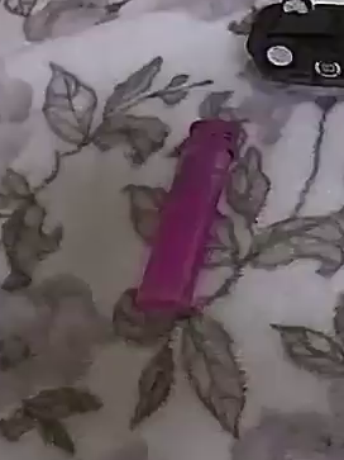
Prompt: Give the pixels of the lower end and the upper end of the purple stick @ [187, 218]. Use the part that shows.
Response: [160, 319] and [218, 117]

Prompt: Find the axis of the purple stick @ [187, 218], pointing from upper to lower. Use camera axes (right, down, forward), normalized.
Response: x=-0.24, y=0.84, z=-0.48

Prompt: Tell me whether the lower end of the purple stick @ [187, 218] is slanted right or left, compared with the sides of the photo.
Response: left

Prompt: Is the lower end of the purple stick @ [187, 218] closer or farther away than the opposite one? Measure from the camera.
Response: closer

